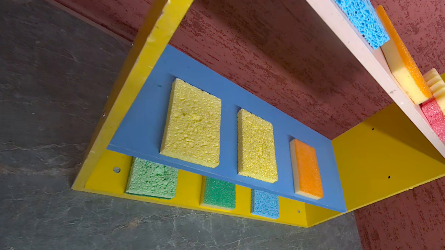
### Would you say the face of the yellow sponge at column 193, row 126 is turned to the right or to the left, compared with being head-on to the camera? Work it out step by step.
Normal (right, down, forward): x=0.52, y=-0.49, z=-0.70
Result: right

